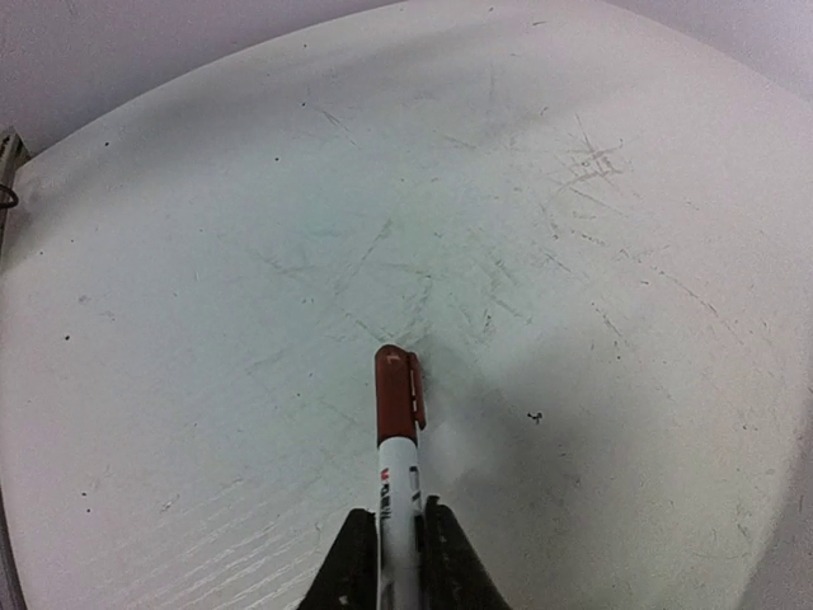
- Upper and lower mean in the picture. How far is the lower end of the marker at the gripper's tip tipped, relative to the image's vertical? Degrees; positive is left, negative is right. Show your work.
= Ends: lower [398, 609]; upper [401, 346]
Result: 0
